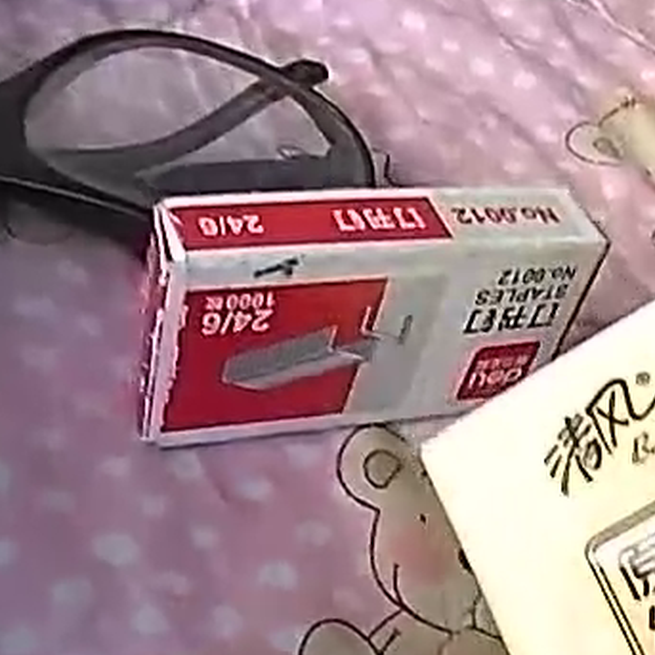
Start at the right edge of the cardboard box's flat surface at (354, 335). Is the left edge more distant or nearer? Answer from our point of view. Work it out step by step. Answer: Normal (right, down, forward): [0.35, 0.66, -0.66]
Result: Nearer.
